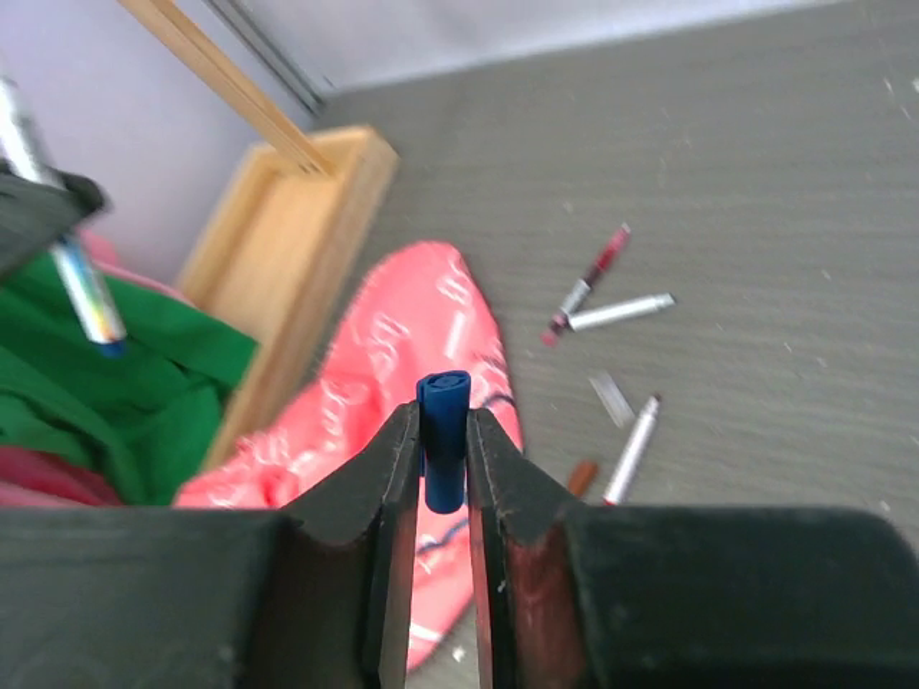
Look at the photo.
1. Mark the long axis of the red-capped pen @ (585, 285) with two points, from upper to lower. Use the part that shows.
(629, 226) and (542, 342)
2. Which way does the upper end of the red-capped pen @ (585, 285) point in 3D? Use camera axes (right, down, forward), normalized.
[0.61, -0.79, 0.11]
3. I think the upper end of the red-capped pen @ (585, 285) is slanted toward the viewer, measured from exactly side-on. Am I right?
no
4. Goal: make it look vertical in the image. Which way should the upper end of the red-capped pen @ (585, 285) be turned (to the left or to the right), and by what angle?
turn it 37° left
